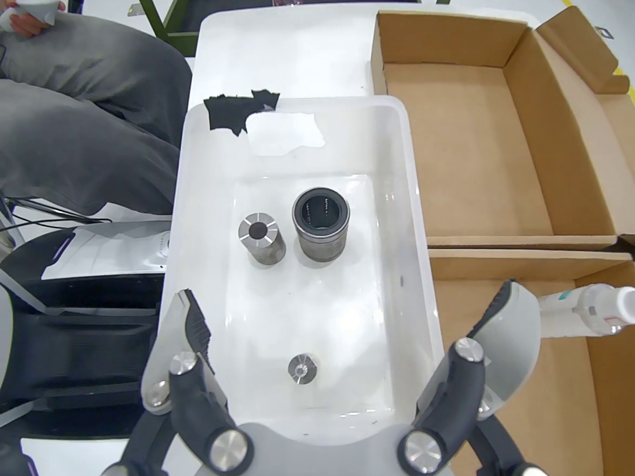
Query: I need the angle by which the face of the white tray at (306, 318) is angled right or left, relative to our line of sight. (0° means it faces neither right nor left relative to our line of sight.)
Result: Left by 6°.
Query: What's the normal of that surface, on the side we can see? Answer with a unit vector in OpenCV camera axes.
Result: (-0.06, -0.38, -0.92)
